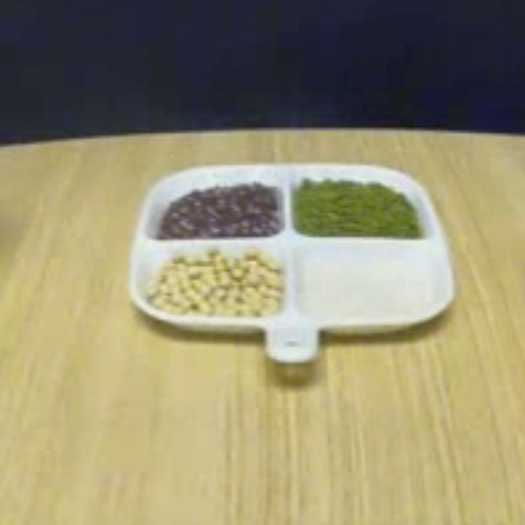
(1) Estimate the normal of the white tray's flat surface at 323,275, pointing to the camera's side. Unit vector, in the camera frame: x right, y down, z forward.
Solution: x=-0.09, y=-0.80, z=-0.59
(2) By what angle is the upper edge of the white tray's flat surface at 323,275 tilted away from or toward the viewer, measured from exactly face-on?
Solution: away by 53°
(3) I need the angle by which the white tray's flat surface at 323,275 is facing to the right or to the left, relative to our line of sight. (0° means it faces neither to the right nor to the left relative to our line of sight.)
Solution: left by 4°
